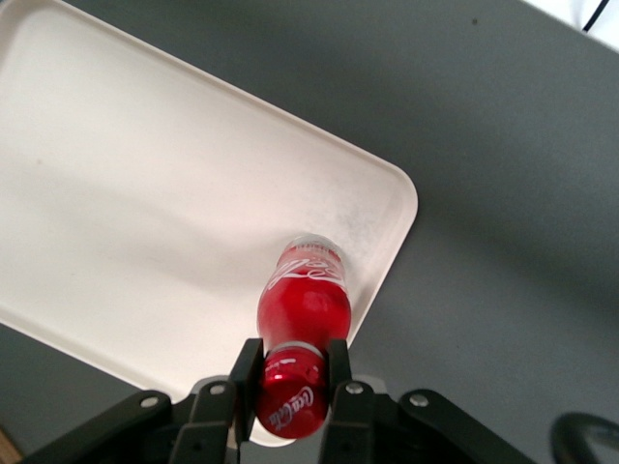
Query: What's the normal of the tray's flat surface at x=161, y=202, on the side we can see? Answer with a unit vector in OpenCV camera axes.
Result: (0.00, 0.06, -1.00)
